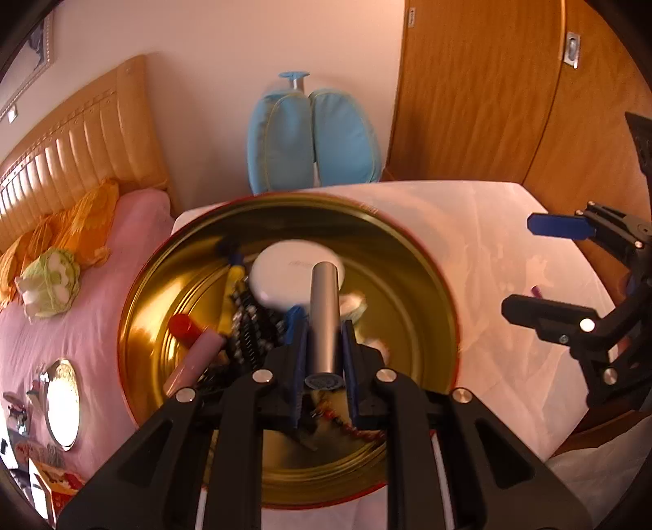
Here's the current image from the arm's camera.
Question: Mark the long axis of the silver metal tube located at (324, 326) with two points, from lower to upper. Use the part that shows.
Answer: (324, 390) and (323, 261)

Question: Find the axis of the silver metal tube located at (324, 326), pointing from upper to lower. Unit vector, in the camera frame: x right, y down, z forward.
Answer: (0.01, 0.58, -0.81)

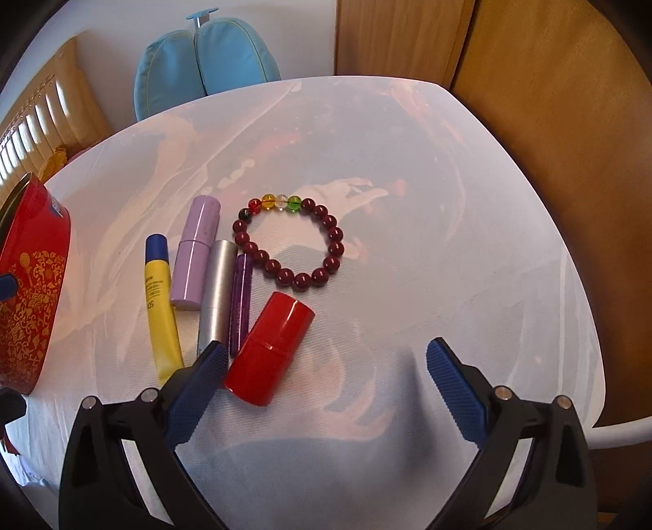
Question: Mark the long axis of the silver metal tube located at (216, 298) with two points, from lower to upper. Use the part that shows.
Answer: (210, 356) and (227, 240)

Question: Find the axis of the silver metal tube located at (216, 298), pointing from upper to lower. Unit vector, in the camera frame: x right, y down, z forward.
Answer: (0.00, 0.90, -0.43)

